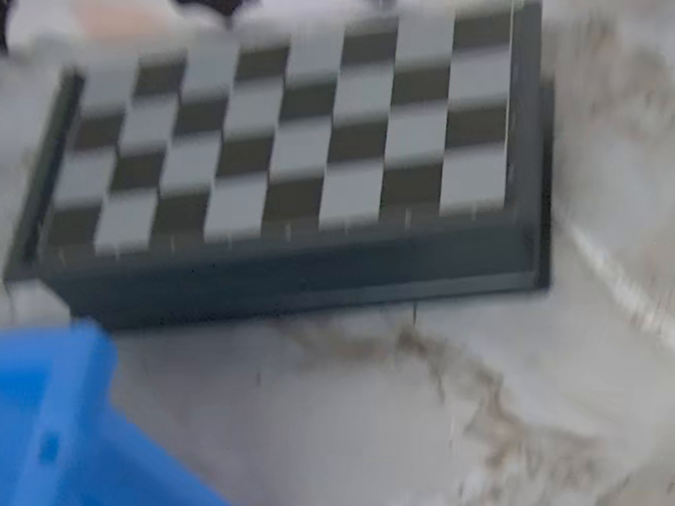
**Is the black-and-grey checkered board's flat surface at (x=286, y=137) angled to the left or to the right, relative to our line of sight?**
left

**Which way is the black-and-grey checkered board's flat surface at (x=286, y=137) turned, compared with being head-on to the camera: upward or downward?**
up

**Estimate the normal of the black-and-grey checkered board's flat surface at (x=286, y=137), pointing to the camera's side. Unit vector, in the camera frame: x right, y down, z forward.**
x=-0.40, y=-0.64, z=-0.65

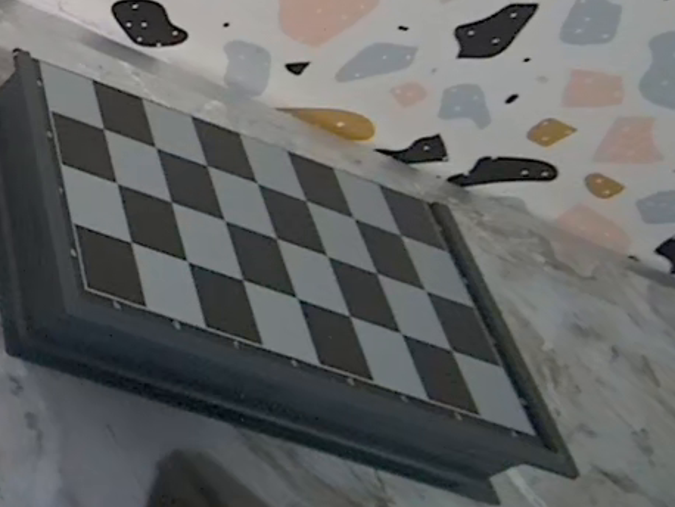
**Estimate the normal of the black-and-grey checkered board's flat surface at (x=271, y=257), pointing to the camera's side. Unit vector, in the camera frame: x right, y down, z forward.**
x=0.70, y=-0.49, z=-0.51

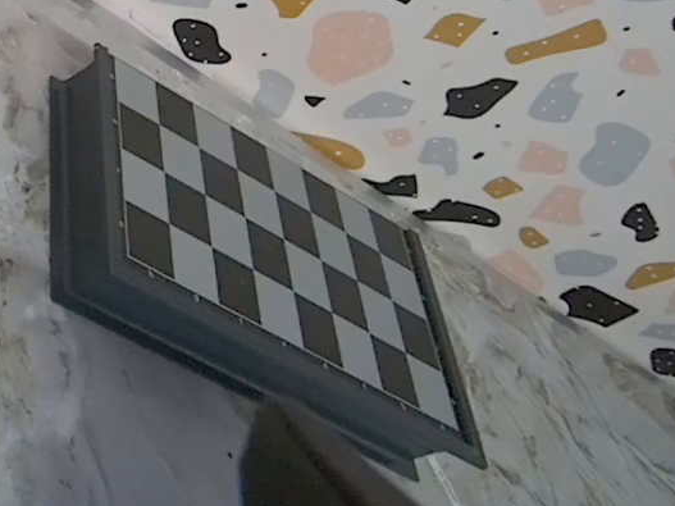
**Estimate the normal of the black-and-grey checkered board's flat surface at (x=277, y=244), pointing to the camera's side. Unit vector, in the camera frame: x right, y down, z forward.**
x=0.80, y=-0.38, z=-0.47

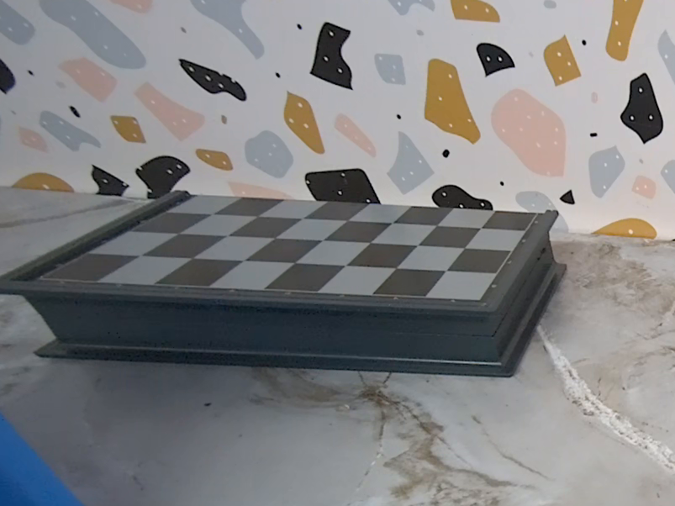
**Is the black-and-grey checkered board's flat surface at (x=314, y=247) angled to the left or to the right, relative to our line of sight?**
left

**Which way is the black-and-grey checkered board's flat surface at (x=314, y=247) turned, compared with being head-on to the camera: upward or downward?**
up

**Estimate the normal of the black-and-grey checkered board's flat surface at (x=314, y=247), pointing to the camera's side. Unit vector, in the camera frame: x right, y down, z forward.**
x=-0.28, y=-0.88, z=-0.38

